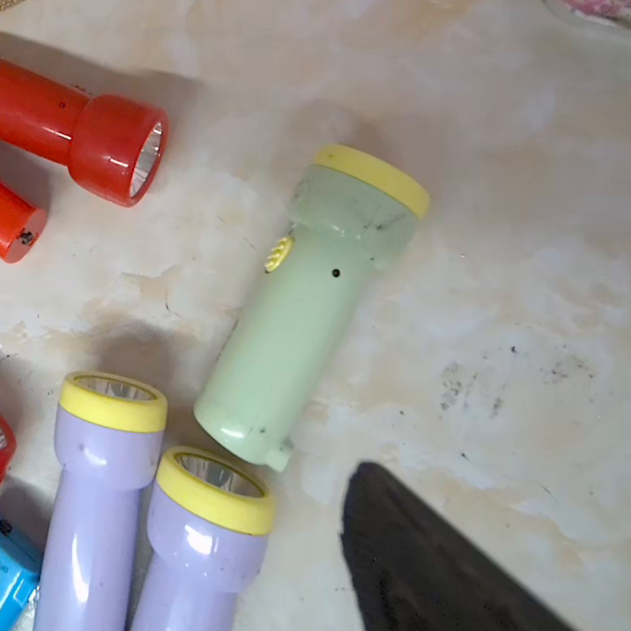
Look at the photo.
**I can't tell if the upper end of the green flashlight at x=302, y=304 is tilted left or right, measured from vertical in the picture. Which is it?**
Right.

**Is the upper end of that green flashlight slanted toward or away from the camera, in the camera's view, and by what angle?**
1° toward the camera.

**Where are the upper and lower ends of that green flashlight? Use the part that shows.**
x=380, y=160 and x=224, y=446

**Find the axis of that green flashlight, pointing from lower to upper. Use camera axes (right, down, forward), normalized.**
[0.50, -0.86, -0.02]

